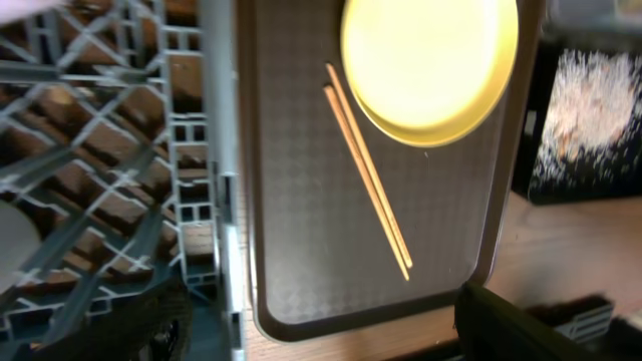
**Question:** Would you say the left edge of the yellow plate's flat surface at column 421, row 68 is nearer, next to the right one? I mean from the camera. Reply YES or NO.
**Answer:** YES

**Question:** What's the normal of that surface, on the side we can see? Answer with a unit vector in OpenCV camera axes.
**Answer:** x=0.33, y=0.30, z=-0.89

